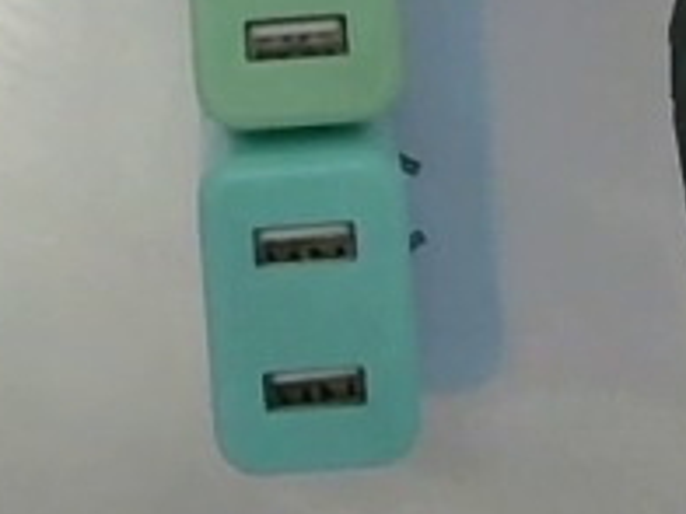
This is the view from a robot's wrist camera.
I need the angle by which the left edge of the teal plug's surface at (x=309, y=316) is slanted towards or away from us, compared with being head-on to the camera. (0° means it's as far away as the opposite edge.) Towards by 3°
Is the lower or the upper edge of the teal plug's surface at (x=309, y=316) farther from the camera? Lower
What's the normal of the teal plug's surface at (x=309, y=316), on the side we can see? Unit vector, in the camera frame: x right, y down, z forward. [0.07, 0.27, -0.96]
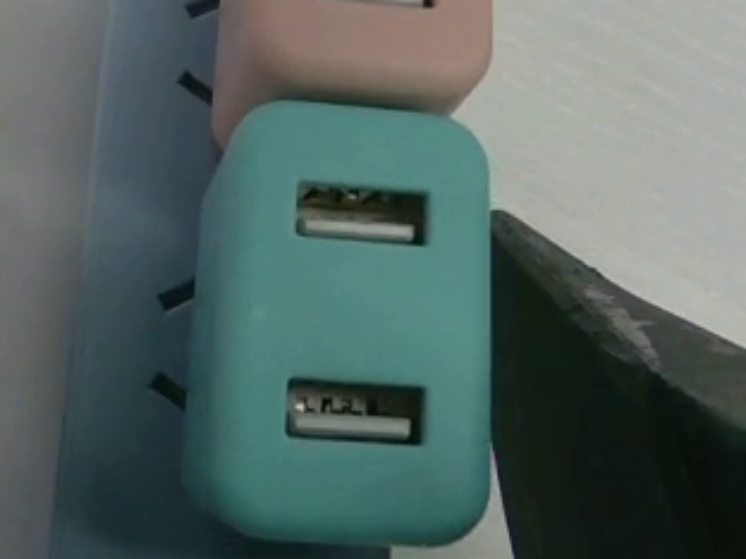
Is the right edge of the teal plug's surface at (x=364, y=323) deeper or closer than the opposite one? Deeper
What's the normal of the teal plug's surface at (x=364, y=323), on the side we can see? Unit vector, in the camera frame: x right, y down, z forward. [0.20, -0.12, -0.97]
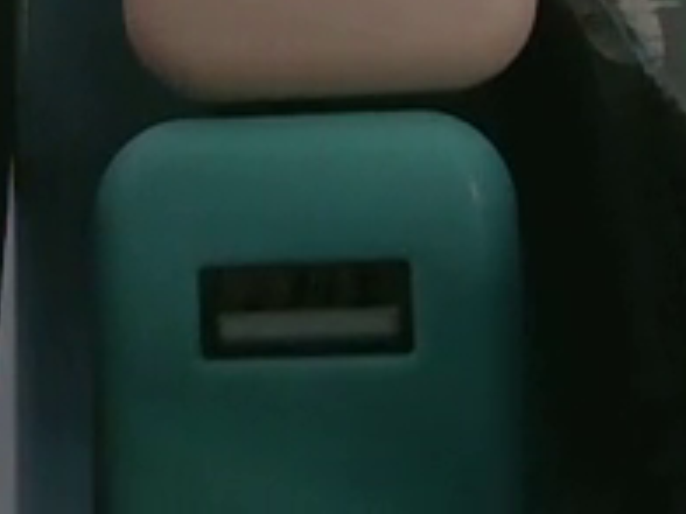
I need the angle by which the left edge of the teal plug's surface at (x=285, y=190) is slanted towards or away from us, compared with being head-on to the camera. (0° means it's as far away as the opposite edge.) Away by 2°
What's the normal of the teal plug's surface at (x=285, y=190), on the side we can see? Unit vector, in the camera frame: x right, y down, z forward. [0.00, 0.14, -0.99]
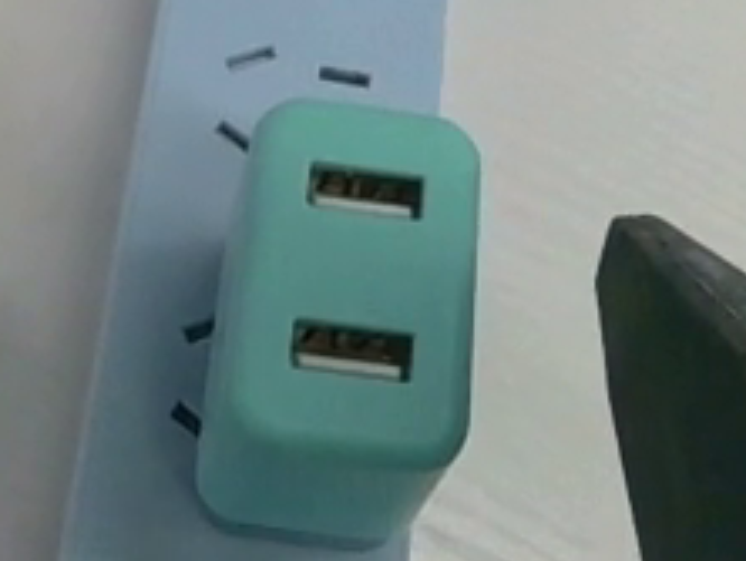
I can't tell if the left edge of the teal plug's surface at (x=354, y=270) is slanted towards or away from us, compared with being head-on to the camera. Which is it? Towards
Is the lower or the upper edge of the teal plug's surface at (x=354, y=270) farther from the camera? Upper
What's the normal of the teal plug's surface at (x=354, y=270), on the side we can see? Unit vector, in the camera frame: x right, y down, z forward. [0.17, -0.34, -0.92]
